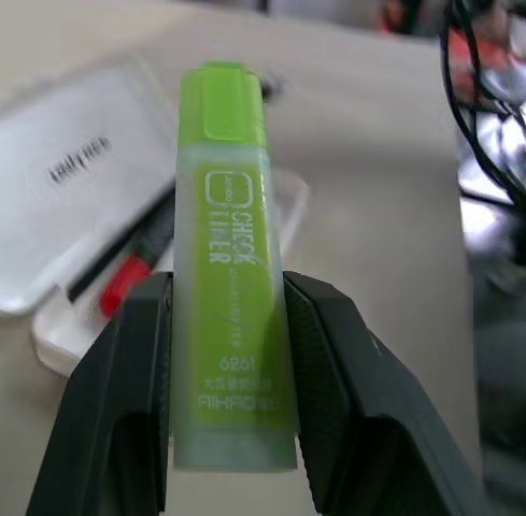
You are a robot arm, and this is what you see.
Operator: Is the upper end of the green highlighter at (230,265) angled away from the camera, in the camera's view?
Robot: yes
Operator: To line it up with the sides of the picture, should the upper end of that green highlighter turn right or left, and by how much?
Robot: turn it 2 degrees right
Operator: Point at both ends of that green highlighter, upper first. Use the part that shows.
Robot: (223,63) and (236,470)
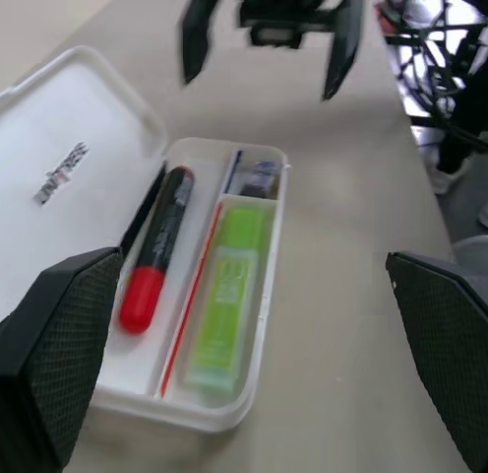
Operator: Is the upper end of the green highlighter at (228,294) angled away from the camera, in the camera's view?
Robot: yes
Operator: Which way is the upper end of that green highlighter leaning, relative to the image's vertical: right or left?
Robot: right
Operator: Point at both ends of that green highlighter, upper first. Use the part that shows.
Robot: (243,204) and (213,390)
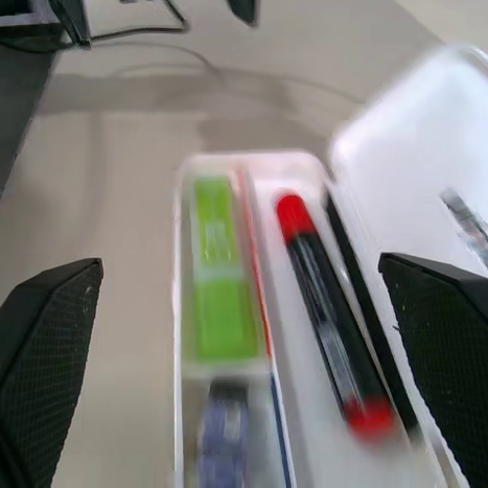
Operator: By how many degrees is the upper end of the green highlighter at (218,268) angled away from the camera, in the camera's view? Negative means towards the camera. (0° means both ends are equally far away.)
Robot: 39
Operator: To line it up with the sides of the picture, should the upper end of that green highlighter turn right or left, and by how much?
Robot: turn it 7 degrees right
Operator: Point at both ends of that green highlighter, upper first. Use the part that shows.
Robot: (208,177) and (230,361)
